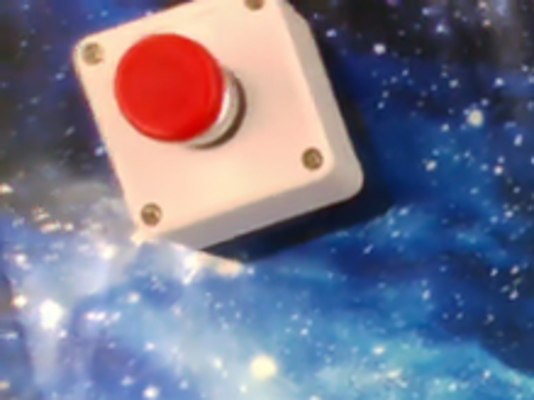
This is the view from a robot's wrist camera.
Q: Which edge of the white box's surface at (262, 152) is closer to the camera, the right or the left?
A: right
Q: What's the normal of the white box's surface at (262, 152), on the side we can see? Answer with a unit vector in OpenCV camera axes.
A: [-0.37, -0.08, -0.92]
